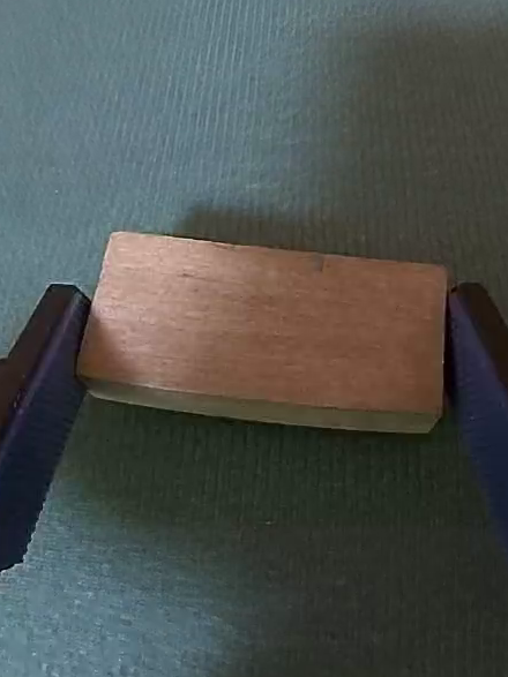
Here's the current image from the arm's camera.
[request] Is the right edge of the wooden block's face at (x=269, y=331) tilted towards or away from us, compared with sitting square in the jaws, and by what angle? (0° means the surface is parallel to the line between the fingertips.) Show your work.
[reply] Normal (right, down, forward): x=-0.05, y=-0.30, z=-0.95
Line between the fingertips: x=1.00, y=0.01, z=-0.01
Result: 3 deg towards us
